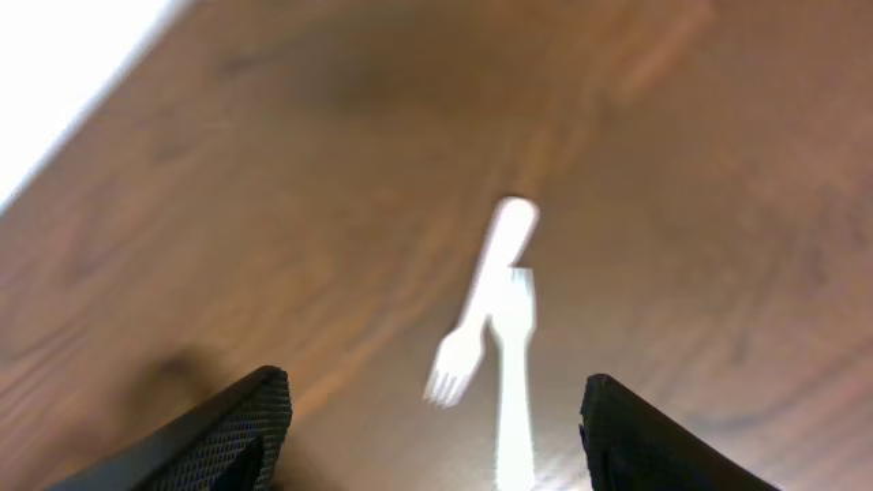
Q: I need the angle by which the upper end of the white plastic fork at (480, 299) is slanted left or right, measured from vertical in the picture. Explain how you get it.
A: Ends: upper (521, 197); lower (438, 405)
Result: 22 degrees right
